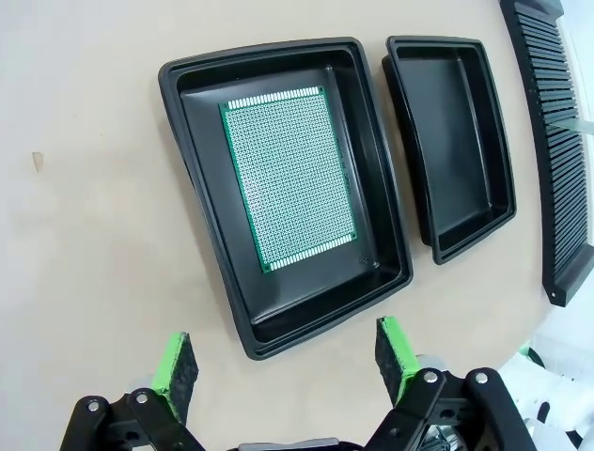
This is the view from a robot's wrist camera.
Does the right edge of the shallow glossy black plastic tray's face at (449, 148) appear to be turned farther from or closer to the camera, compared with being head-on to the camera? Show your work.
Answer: Normal (right, down, forward): (0.39, 0.11, -0.91)
Result: farther
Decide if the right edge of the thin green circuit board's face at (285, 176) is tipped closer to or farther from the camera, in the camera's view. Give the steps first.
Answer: Normal (right, down, forward): (0.41, 0.11, -0.91)
Result: farther
